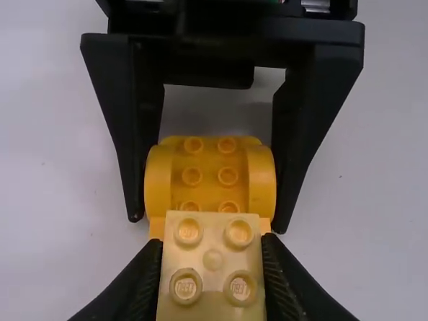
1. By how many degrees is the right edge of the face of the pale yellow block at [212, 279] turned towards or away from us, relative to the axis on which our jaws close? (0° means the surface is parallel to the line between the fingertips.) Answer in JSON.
{"direction": "away", "degrees": 2}
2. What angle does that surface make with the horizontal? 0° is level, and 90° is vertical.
3°
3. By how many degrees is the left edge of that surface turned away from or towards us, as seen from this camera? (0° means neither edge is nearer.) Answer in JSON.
{"direction": "towards", "degrees": 2}
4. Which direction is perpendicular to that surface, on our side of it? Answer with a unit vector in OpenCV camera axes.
(0.04, -0.44, -0.90)
